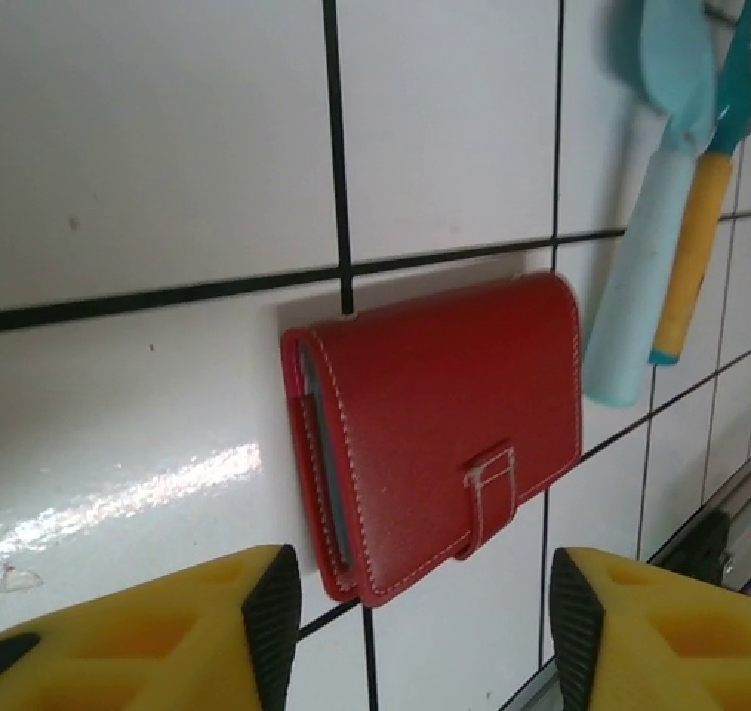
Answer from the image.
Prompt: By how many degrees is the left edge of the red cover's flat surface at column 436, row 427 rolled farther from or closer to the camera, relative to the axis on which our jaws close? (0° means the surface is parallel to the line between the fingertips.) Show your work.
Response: Normal (right, down, forward): (0.62, 0.08, -0.78)
Line between the fingertips: (1.00, 0.00, -0.08)
Result: 42° closer

